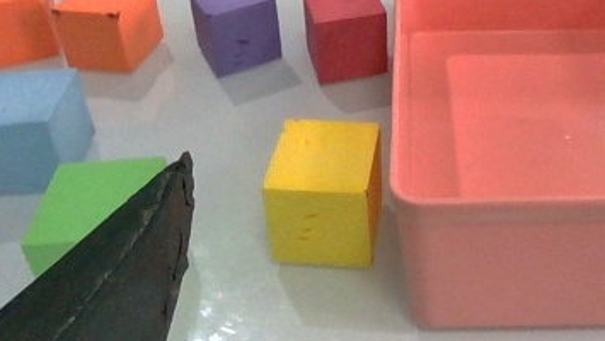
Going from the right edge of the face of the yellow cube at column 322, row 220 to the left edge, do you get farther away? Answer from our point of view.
Yep.

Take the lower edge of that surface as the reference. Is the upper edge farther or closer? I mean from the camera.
Closer.

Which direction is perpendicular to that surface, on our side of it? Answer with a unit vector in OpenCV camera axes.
[-0.22, 0.67, -0.71]

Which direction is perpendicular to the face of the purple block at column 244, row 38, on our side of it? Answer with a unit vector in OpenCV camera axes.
[0.41, 0.61, -0.68]

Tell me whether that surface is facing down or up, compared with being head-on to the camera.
Down.

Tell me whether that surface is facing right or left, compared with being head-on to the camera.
Right.

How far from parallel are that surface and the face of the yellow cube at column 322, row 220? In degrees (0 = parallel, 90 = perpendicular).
37°.

